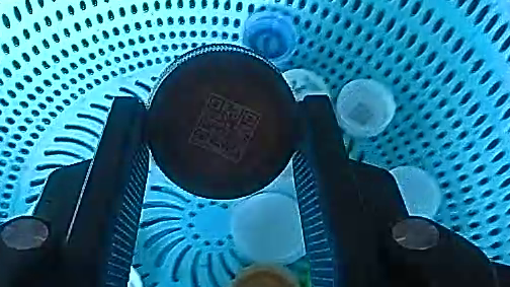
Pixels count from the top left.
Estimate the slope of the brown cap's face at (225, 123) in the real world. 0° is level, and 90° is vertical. 26°
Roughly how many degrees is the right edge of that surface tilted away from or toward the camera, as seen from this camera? 2° away from the camera
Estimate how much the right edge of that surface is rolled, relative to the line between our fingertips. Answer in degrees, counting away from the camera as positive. 0
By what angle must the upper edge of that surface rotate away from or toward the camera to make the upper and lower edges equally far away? Turn it 3° toward the camera
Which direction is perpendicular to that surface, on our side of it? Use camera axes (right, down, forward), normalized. [0.08, -0.01, -1.00]
